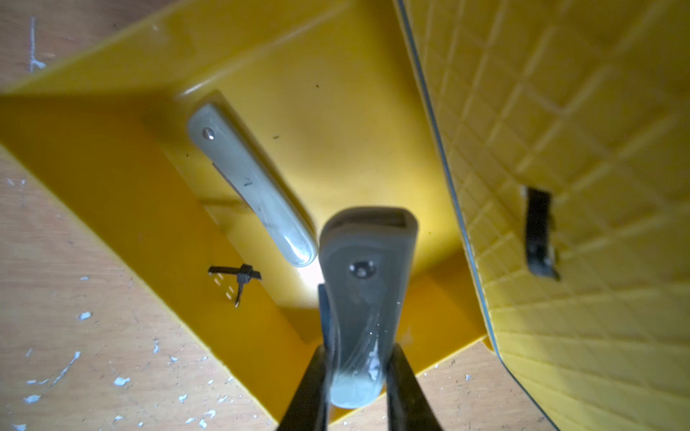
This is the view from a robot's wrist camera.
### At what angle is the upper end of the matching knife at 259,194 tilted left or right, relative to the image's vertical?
37 degrees left

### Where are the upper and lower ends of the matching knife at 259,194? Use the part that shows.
195,109 and 312,262

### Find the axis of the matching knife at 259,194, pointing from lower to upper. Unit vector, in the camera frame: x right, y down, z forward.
(-0.54, -0.78, -0.30)

